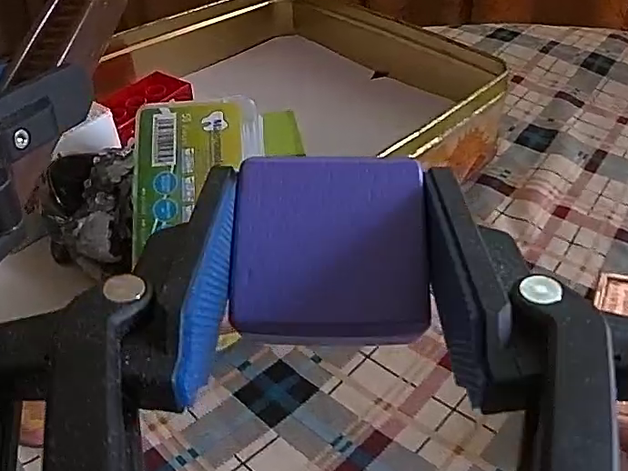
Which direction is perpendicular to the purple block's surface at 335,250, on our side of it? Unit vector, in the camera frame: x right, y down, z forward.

(-0.06, -0.31, -0.95)

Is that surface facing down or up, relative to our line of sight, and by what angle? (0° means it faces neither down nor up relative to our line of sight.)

Up by 17 degrees.

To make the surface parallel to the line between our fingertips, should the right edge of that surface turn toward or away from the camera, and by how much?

Turn it away from the camera by 2 degrees.

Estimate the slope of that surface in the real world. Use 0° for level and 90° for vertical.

28 degrees.

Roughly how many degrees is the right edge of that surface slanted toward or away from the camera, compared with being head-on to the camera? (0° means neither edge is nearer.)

Toward the camera by 2 degrees.

